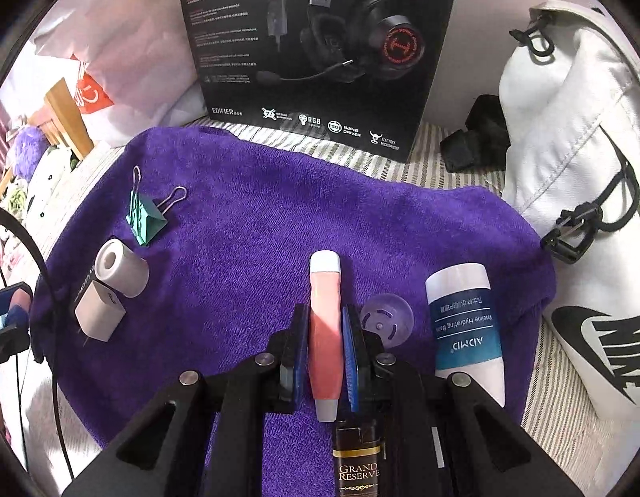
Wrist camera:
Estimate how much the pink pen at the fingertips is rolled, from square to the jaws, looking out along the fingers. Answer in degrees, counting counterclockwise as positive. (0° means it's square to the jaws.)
2
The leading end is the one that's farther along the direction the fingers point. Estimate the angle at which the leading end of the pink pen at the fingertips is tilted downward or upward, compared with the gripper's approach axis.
49 degrees upward
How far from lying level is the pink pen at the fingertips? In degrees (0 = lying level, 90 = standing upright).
1 degree
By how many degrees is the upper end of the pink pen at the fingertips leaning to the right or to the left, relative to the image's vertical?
1 degree to the left
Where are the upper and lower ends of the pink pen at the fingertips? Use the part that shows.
(x=324, y=250) and (x=328, y=422)
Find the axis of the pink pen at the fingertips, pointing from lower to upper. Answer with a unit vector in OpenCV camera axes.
(-0.01, -0.89, 0.45)
